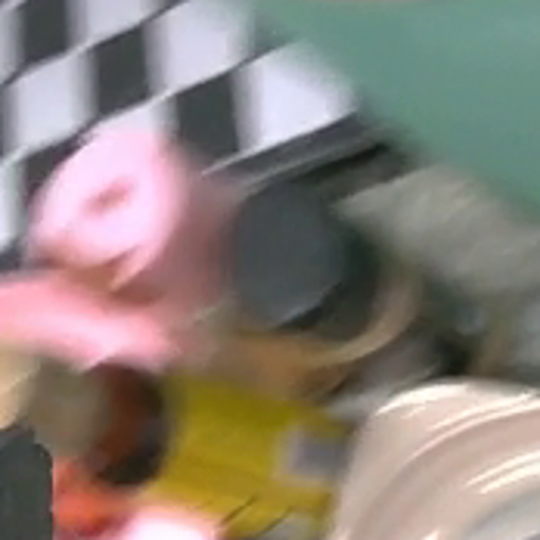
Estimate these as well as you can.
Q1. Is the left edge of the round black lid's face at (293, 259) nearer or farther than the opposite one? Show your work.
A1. Normal (right, down, forward): x=-0.53, y=-0.31, z=-0.79
Result: Farther.

